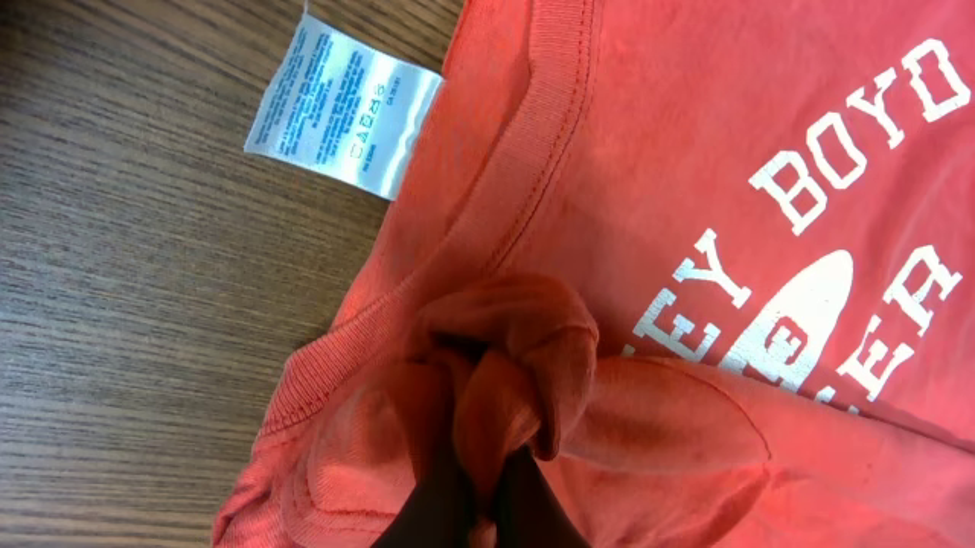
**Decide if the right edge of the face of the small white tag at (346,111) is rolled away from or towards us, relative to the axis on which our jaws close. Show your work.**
Normal (right, down, forward): (0.34, 0.33, -0.88)
Line between the fingertips: (1.00, 0.01, 0.00)
Result: Away from us.

